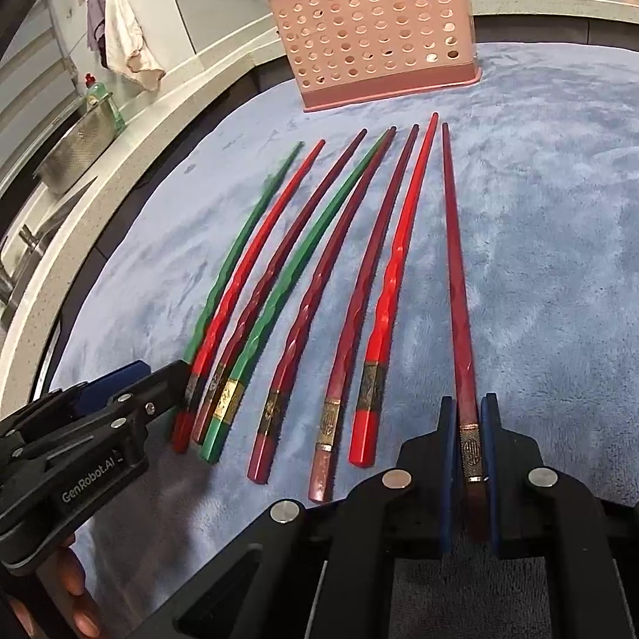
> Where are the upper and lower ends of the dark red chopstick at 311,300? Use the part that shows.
394,127 and 256,483
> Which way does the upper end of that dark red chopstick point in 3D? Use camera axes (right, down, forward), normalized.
(0.31, -0.85, 0.43)
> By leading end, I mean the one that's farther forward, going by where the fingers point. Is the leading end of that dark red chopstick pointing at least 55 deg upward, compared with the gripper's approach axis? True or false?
false
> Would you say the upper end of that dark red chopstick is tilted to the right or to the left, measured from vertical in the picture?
right
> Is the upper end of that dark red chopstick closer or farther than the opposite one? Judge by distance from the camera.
farther
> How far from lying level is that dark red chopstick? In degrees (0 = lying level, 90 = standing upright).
0 deg
